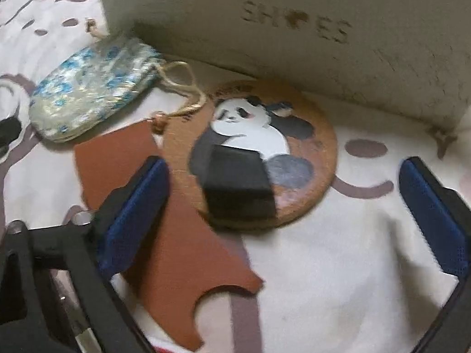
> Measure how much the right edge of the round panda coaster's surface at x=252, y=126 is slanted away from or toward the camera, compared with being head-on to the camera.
1° toward
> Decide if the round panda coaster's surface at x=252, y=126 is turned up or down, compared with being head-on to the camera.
up
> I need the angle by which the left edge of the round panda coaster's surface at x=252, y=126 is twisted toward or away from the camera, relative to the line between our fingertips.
3° toward
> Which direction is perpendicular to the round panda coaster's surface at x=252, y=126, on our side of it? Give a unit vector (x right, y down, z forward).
x=-0.07, y=-0.50, z=-0.86
